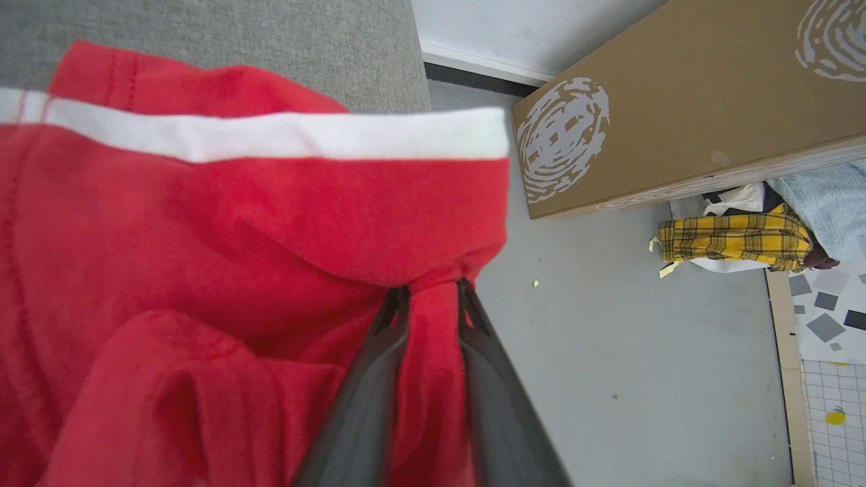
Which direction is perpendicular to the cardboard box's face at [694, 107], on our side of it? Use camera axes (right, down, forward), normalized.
(-0.89, 0.14, -0.43)
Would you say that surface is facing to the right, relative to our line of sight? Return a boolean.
False
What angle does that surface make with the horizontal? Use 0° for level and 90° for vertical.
87 deg
